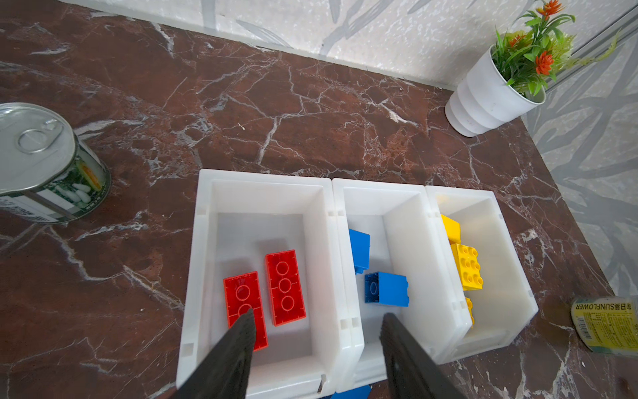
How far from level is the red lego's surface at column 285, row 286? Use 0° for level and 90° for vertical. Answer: 4 deg
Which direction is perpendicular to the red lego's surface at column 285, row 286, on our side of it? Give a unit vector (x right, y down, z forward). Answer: [0.27, -0.36, -0.89]
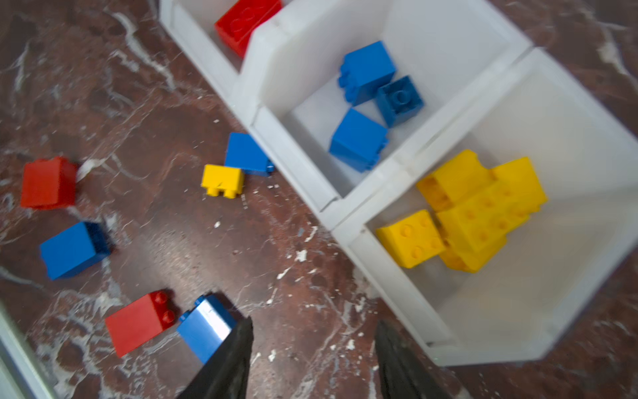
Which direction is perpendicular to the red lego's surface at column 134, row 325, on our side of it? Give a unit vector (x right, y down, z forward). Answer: [0.05, -0.18, -0.98]
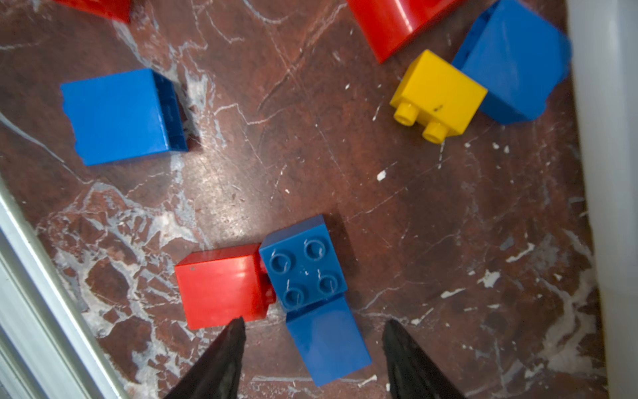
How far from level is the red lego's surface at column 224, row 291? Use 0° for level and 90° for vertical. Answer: 1 deg
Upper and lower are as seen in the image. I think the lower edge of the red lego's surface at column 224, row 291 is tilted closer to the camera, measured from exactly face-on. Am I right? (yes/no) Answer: no
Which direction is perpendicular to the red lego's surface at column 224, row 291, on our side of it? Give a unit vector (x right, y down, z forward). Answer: [0.06, 0.17, -0.98]
